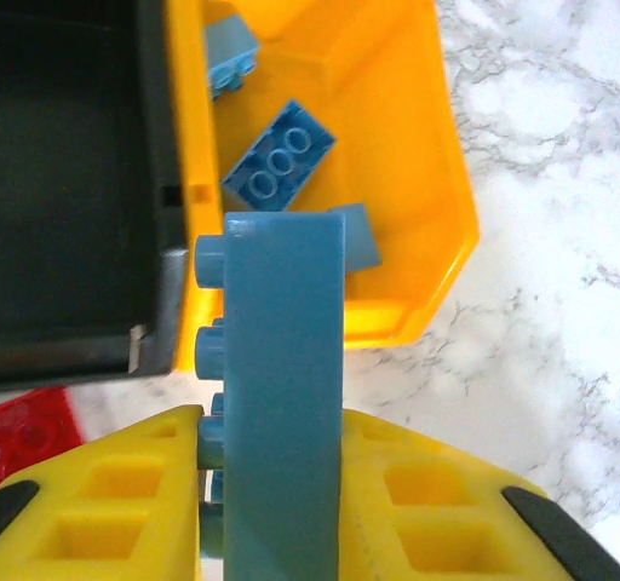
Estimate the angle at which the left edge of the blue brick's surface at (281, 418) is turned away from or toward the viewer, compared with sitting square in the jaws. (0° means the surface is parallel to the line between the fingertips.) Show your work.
Normal (right, down, forward): x=0.05, y=0.05, z=-1.00
Line between the fingertips: x=1.00, y=0.01, z=0.08
Result: away by 2 degrees
